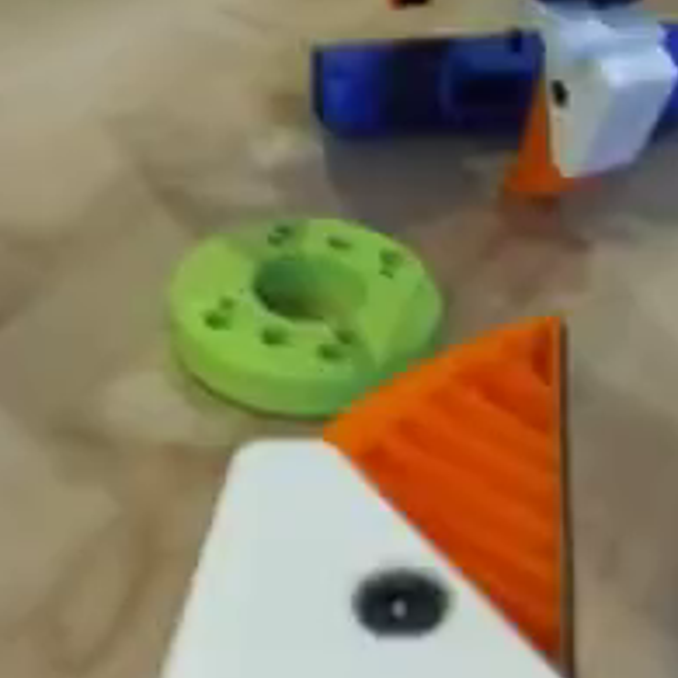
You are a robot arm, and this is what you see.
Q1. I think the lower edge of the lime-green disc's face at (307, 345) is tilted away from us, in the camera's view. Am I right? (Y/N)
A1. N

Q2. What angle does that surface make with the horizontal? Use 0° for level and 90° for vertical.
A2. 2°.

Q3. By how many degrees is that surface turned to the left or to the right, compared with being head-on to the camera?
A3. 3° right.

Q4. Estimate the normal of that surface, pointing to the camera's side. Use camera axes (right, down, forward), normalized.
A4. [0.05, -0.77, -0.64]

